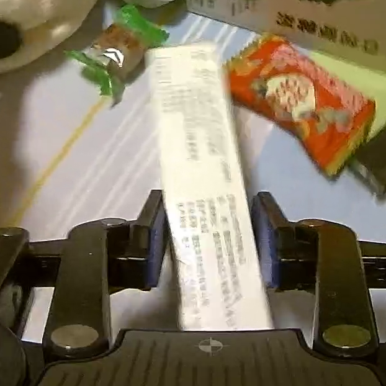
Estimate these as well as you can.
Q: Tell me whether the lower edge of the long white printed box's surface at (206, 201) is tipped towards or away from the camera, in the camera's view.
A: towards
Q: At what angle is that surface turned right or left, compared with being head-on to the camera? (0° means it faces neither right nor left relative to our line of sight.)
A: 4° left
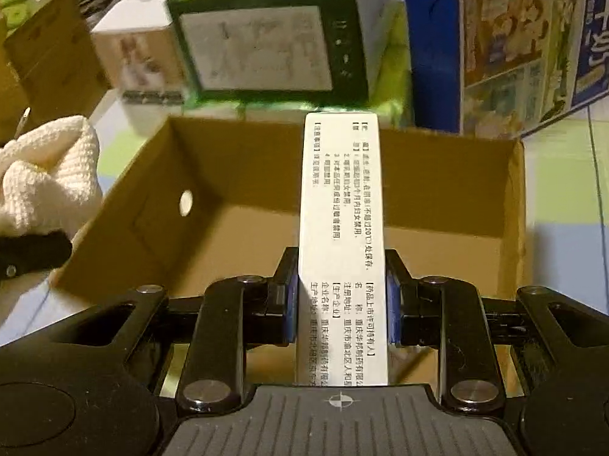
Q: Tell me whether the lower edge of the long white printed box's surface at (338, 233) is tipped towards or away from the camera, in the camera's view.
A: towards
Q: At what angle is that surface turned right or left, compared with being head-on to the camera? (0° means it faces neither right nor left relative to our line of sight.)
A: 2° left
